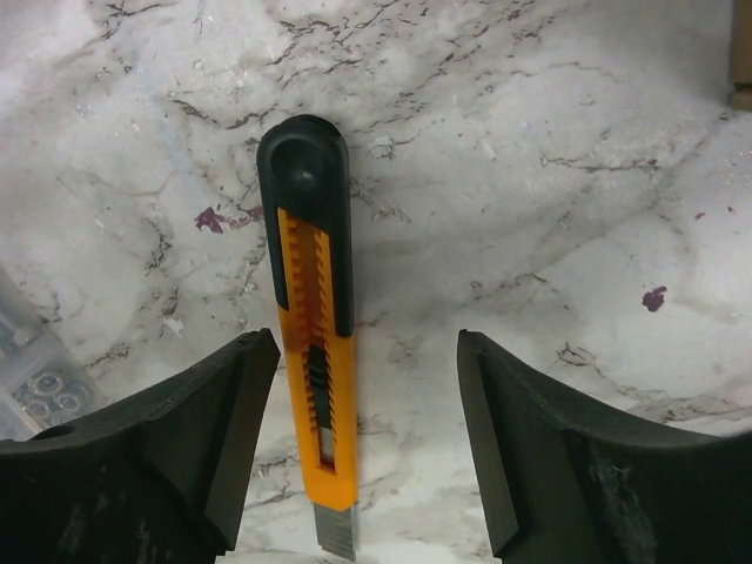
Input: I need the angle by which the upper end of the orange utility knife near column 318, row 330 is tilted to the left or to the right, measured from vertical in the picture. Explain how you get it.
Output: Ends: upper column 300, row 115; lower column 338, row 562
Result: left by 5 deg
